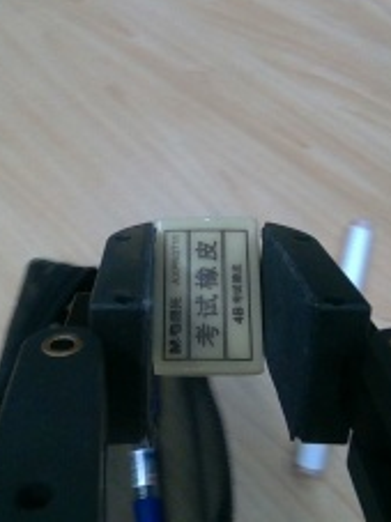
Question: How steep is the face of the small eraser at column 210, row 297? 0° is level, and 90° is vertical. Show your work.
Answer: Normal (right, down, forward): (0.08, -0.26, -0.96)
Up: (0.02, -0.51, -0.86)
Result: 16°

